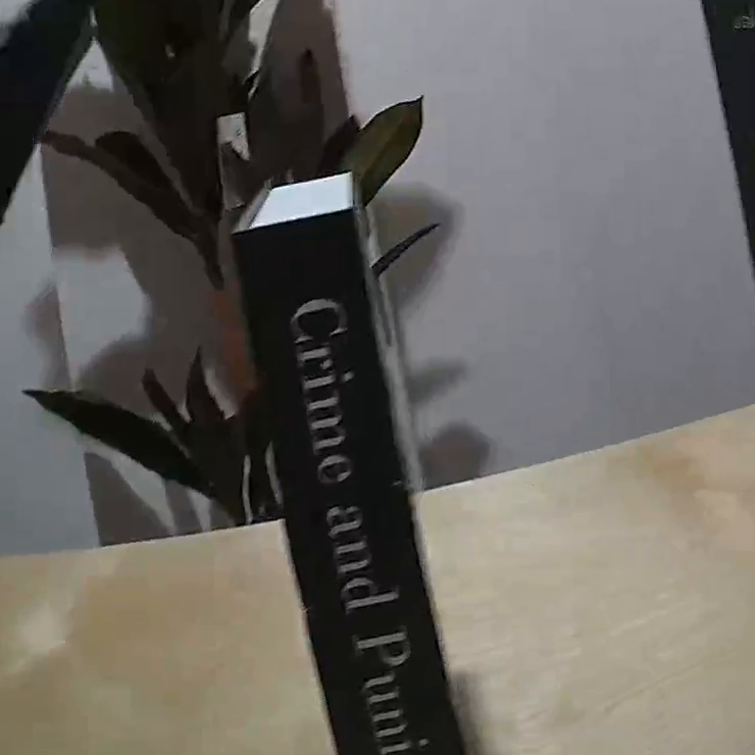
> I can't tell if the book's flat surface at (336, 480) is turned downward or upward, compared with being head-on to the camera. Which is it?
Downward
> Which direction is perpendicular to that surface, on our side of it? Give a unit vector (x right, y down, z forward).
(0.06, 0.24, -0.97)
